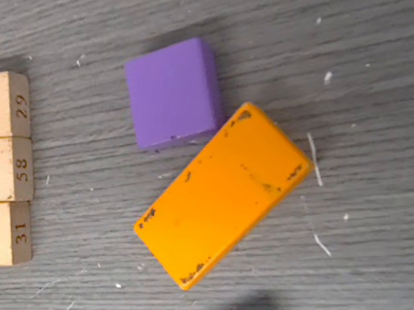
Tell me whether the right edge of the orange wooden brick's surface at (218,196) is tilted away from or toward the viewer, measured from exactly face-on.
toward
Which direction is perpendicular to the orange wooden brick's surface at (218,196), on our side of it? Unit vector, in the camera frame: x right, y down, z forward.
x=-0.29, y=-0.05, z=-0.96
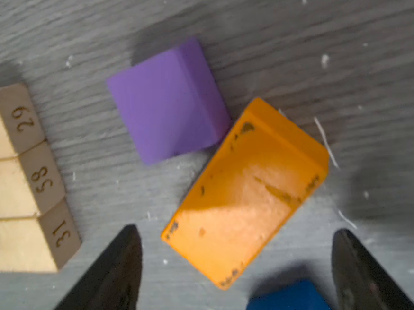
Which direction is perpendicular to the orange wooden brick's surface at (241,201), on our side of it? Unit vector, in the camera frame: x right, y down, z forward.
x=-0.35, y=0.47, z=-0.81
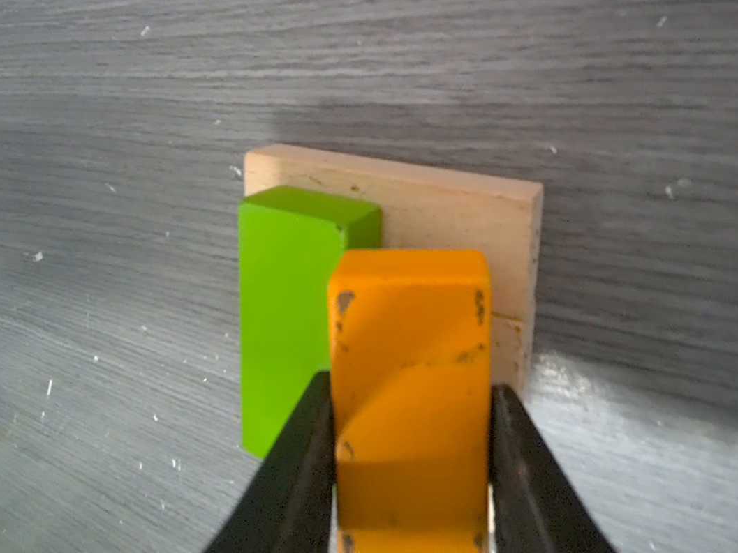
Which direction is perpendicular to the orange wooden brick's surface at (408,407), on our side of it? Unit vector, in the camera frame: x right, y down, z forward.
x=-0.15, y=0.39, z=-0.91
